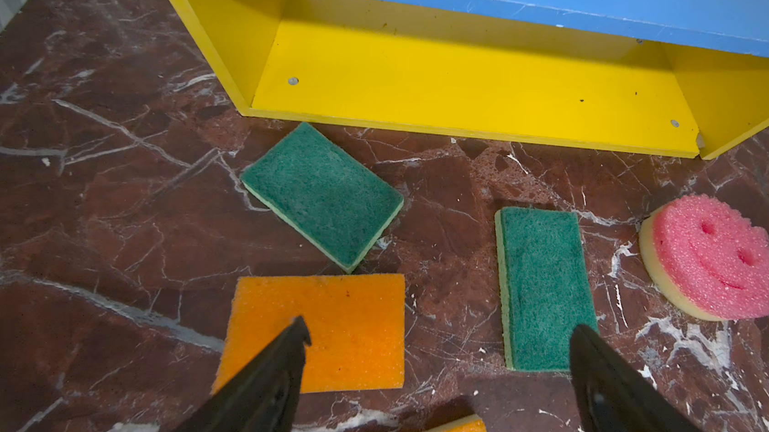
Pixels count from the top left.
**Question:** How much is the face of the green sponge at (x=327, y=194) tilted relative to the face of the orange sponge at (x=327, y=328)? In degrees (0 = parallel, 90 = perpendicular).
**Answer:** 1°

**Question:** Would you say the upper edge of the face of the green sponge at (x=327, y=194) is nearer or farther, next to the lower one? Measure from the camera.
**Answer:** farther

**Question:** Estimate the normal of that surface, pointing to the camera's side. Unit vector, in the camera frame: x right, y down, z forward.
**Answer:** (-0.01, -0.33, -0.94)

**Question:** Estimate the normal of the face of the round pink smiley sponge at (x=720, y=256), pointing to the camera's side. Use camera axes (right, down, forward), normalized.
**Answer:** (-0.03, -0.35, -0.94)

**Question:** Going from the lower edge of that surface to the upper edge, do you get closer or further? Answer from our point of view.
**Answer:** further

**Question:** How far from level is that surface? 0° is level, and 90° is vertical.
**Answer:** 1°

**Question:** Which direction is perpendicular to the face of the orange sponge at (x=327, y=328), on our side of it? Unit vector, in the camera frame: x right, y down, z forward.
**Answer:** (0.00, -0.34, -0.94)

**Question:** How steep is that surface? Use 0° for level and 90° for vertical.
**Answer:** 0°

